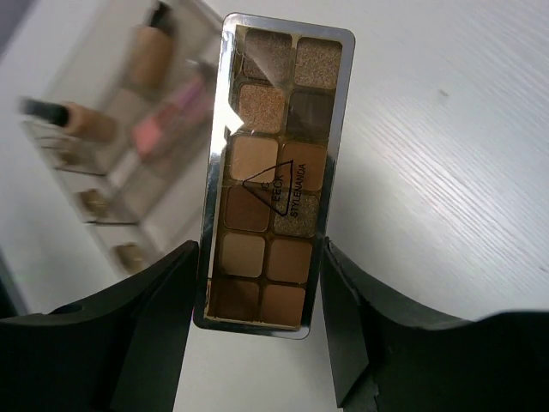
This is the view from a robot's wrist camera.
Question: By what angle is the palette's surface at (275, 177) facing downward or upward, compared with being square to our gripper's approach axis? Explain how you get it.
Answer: Normal (right, down, forward): x=-0.03, y=0.09, z=-1.00
Fingers: x=0.01, y=-0.77, z=0.64
Result: Up by 45°.

